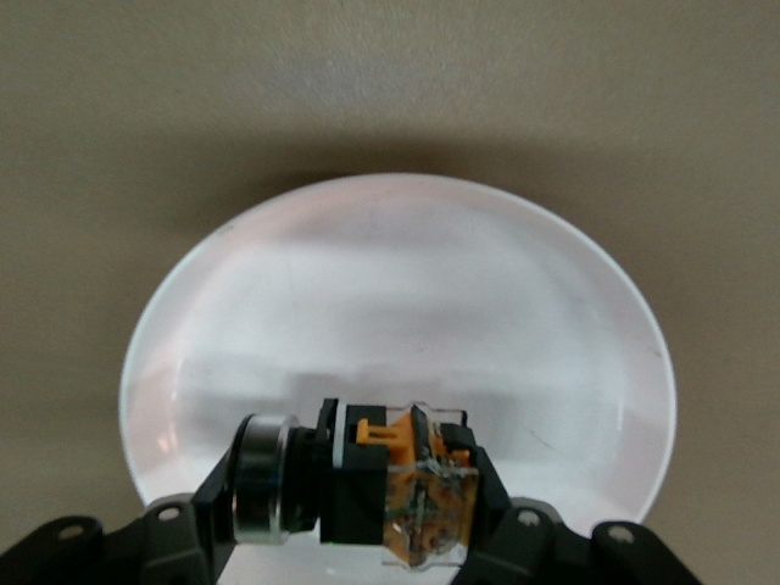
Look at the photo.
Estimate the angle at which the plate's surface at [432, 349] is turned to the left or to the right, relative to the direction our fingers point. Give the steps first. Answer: Normal (right, down, forward): (-0.01, 0.33, -0.95)
Fingers: (0.00, -0.11, 0.99)
Result: left by 1°
